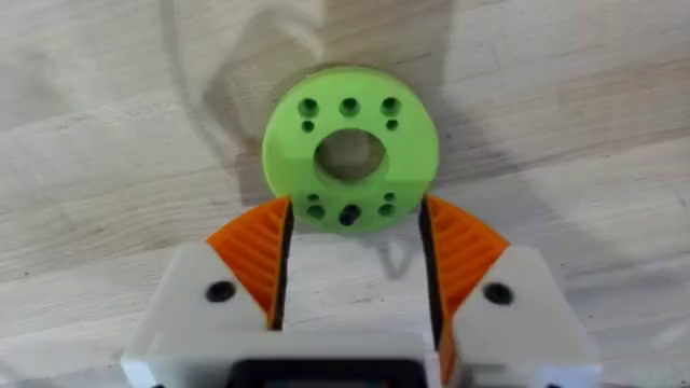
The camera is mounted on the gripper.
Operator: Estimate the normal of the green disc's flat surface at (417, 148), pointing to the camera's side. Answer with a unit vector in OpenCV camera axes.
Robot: (0.00, 0.50, -0.87)
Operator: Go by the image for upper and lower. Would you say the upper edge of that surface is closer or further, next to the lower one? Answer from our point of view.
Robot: closer
